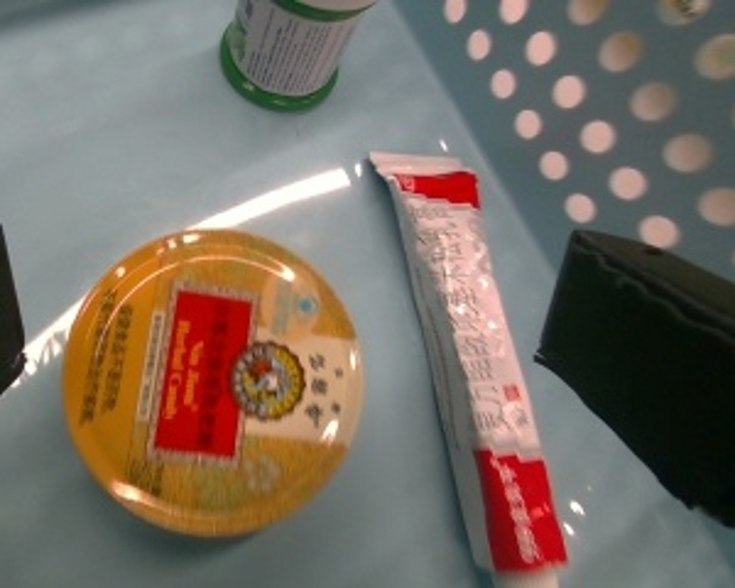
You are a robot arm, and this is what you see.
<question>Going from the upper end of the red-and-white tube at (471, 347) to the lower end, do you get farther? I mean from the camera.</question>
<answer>no</answer>
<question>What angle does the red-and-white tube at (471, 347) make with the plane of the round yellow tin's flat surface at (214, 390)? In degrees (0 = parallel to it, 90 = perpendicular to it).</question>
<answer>6 degrees</answer>
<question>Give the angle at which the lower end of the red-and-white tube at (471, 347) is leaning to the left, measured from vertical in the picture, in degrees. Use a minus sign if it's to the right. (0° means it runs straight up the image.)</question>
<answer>-14</answer>
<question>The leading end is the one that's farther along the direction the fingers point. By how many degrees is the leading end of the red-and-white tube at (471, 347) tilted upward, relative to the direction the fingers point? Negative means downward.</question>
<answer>55</answer>
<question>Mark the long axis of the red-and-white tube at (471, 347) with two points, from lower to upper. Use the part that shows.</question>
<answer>(529, 587) and (419, 137)</answer>
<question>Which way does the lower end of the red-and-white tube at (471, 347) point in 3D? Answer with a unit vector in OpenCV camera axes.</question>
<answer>[0.18, 0.95, -0.27]</answer>
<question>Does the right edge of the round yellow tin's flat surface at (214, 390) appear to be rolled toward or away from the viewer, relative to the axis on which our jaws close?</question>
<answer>away from the viewer</answer>
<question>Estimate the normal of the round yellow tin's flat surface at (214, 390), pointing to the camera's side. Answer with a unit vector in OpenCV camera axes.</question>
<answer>[0.37, -0.21, -0.90]</answer>
